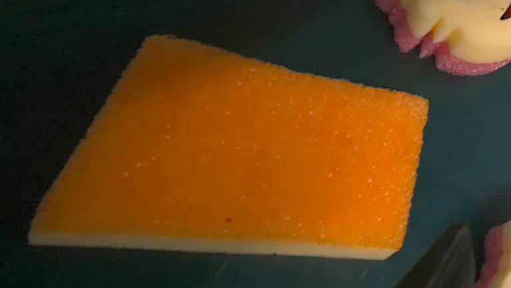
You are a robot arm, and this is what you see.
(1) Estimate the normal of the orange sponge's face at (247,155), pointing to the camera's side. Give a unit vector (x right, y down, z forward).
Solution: (0.12, -0.26, -0.96)
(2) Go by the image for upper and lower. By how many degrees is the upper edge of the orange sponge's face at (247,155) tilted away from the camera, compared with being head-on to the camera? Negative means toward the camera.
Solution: 14
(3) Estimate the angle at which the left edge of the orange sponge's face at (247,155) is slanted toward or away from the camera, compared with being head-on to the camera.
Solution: toward by 7°
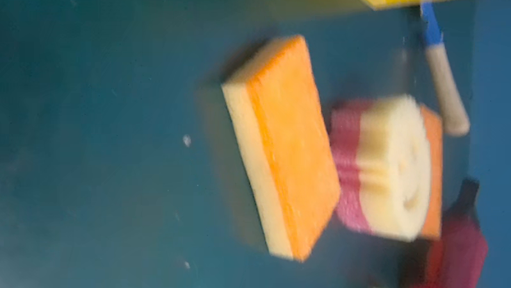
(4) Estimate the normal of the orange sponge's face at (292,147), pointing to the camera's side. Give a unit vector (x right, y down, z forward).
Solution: (0.87, 0.06, -0.49)
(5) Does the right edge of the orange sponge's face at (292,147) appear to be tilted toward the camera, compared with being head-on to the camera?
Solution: nope
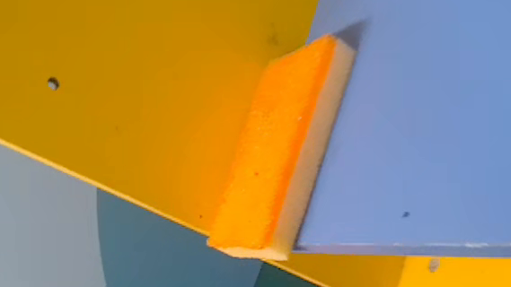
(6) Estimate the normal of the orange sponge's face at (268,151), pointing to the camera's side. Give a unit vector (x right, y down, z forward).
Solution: (-0.82, -0.42, -0.39)
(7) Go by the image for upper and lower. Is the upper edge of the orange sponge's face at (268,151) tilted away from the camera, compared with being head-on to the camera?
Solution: yep
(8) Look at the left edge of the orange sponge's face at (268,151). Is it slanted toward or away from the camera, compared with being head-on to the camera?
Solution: away
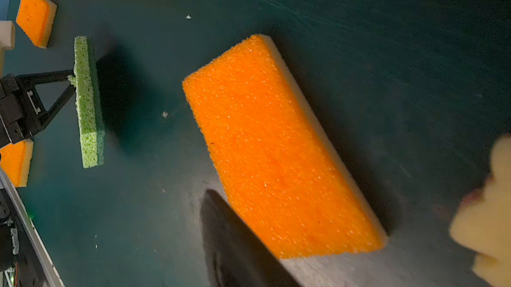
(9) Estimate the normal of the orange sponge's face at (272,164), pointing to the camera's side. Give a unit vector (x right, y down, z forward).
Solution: (-0.45, 0.11, -0.88)
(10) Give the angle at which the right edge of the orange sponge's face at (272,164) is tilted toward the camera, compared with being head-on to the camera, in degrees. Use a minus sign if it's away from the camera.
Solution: 25
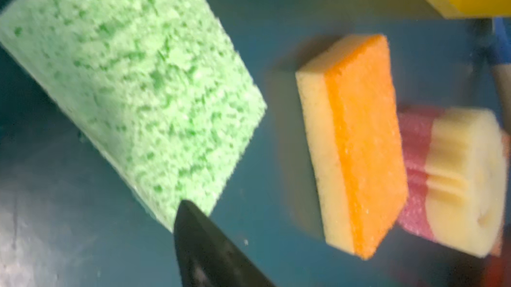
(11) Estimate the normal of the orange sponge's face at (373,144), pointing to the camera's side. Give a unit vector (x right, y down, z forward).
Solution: (0.84, 0.19, -0.51)
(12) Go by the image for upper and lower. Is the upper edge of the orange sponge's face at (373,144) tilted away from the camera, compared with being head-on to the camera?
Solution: nope
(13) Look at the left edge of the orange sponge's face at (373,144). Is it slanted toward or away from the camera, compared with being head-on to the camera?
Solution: toward
